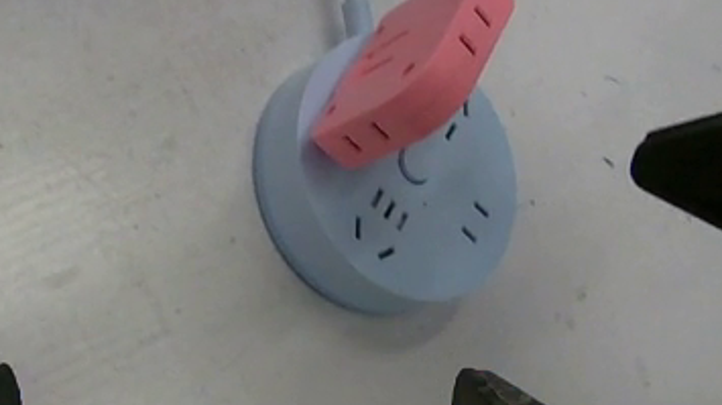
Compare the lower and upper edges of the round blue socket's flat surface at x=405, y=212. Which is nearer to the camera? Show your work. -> Normal (right, down, forward): [0.59, -0.25, -0.77]
Result: the lower edge
